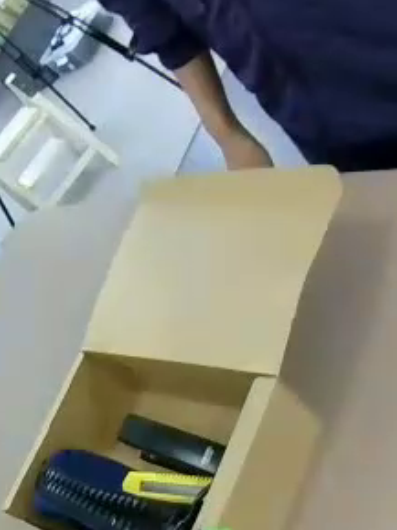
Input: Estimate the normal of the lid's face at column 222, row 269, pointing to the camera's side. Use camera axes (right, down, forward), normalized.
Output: [-0.55, -0.54, -0.64]
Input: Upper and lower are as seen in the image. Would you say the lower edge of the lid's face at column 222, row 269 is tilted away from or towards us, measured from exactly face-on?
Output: Towards
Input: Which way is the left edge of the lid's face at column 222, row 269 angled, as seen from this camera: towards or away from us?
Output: Away
